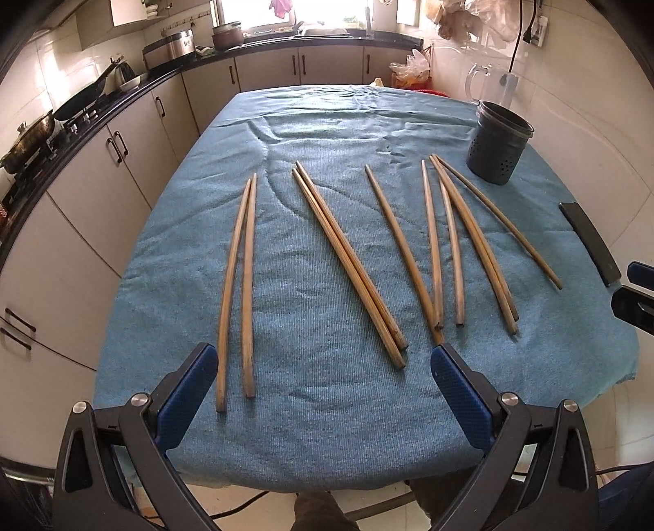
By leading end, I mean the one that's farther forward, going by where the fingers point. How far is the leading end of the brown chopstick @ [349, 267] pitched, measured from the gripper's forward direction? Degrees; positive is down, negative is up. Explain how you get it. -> Ends: upper [293, 168]; lower [402, 368]
Axis, lower to upper (right, down, forward): (-0.37, -0.76, 0.53)
Fingers: (-0.02, -0.24, 0.97)
Result: -41
